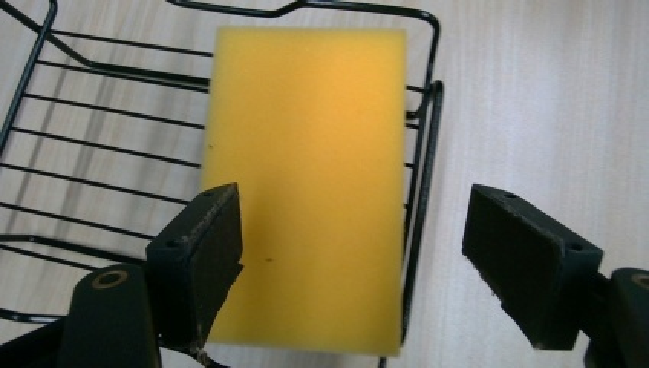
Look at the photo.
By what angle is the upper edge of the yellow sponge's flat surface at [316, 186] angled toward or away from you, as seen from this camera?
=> 7 degrees away from me
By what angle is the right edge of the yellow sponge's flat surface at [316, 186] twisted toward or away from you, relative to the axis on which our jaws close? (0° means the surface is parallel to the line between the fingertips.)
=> 3 degrees toward me
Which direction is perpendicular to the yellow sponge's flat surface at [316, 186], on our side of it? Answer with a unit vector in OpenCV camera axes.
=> x=-0.05, y=-0.13, z=-0.99
